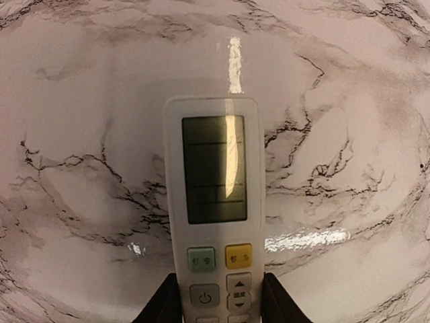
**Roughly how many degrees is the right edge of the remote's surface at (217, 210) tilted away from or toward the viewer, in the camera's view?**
3° away

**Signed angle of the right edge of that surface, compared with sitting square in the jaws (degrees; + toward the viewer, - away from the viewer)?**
-5

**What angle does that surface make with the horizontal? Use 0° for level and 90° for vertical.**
3°

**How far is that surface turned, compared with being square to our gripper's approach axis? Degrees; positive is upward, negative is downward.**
21

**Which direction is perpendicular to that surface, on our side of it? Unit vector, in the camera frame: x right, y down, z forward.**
[0.05, 0.03, -1.00]

